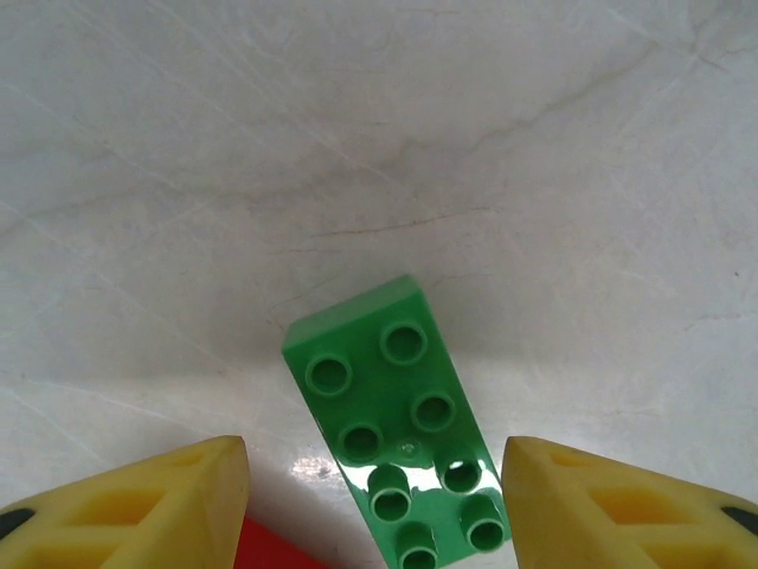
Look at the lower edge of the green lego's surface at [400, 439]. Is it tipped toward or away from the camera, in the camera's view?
away from the camera
